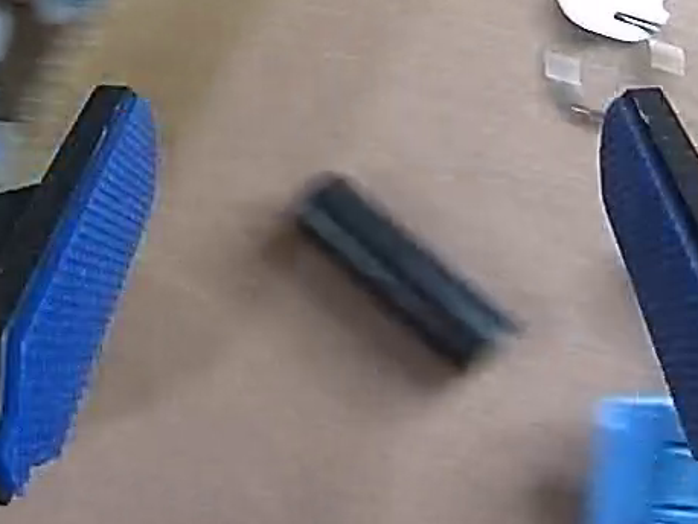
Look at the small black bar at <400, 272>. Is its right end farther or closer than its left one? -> Closer.
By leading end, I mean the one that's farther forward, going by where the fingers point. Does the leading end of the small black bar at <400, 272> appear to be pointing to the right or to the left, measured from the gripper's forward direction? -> Left.
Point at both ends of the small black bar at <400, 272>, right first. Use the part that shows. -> <498, 354> and <304, 187>
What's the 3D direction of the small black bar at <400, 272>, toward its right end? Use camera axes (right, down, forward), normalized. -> (0.72, 0.66, -0.22)
